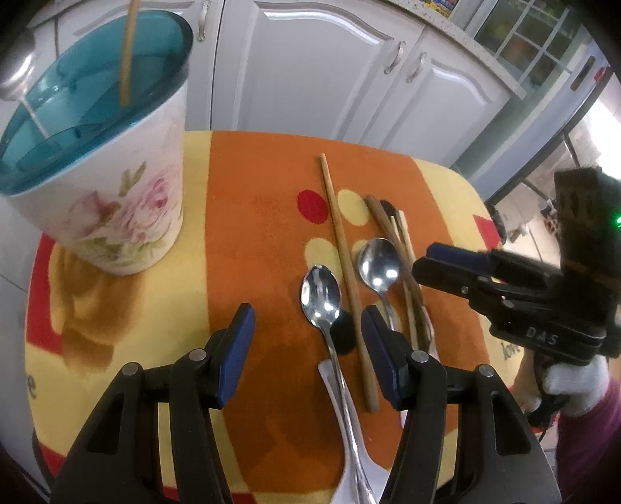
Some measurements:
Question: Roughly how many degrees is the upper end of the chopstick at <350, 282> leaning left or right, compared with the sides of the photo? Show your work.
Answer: Ends: upper <320, 154>; lower <372, 412>
Result: Left by 11°

